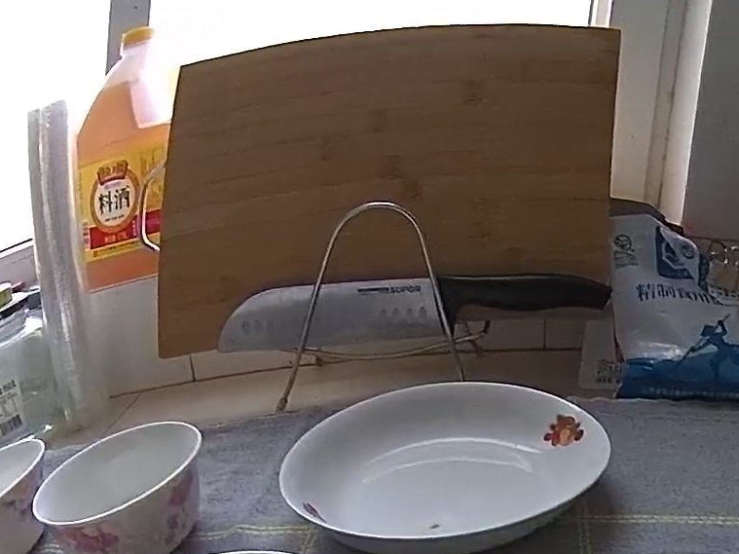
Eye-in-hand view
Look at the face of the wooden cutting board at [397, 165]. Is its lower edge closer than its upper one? yes
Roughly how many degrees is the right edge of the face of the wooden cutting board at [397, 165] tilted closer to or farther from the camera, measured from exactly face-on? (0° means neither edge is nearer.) 7 deg closer to the camera
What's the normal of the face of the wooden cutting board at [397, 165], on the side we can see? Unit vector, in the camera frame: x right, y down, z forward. (-0.15, -0.09, -0.99)
